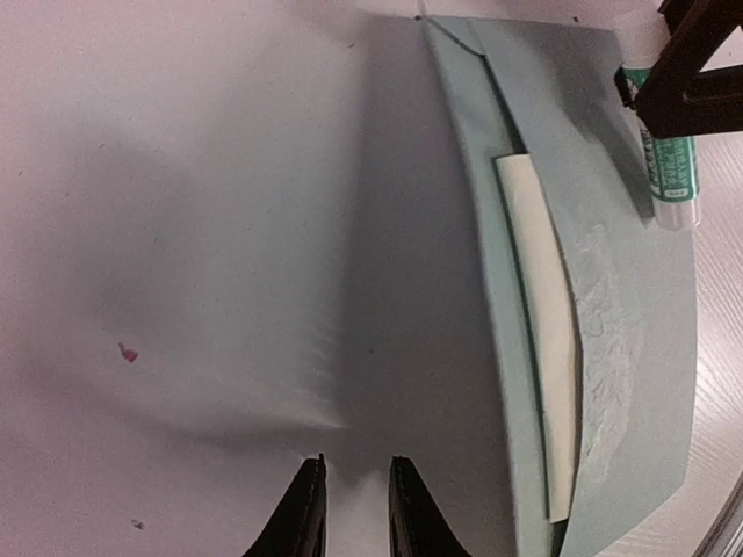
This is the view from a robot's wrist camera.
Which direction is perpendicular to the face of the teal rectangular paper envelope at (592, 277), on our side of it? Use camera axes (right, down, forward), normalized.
[0.21, 0.06, -0.98]
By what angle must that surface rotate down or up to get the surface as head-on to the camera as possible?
Turn it 5 degrees up.
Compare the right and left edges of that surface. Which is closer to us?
The left edge.
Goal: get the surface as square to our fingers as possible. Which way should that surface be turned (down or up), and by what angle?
Turn it 22 degrees down.
